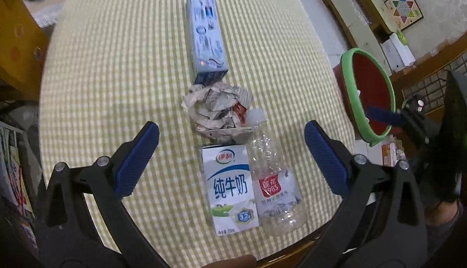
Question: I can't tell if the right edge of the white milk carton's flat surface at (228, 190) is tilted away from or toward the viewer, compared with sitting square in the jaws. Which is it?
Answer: Away.

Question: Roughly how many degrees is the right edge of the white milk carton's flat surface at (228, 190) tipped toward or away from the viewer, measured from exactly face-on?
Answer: 15 degrees away.

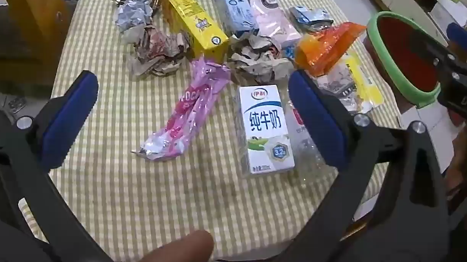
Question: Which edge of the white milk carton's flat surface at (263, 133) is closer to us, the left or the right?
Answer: Left.

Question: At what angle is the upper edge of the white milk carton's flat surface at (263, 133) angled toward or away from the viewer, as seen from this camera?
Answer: 20 degrees away.

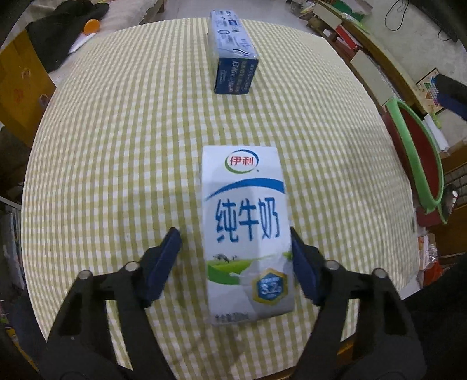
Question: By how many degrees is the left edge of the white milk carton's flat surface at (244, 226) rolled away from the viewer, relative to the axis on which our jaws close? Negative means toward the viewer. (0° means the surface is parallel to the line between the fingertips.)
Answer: -6

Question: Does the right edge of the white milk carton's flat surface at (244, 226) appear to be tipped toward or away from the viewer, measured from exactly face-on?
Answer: Away.

